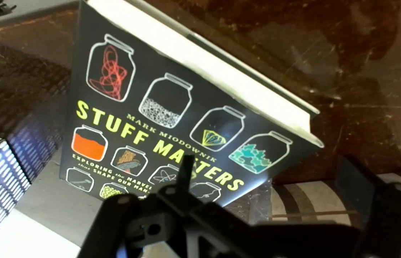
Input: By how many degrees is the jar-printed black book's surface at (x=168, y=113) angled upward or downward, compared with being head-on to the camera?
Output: 46 deg down
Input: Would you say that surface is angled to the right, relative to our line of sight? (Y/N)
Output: N
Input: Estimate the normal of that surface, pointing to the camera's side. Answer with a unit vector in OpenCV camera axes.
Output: (-0.26, 0.72, -0.65)
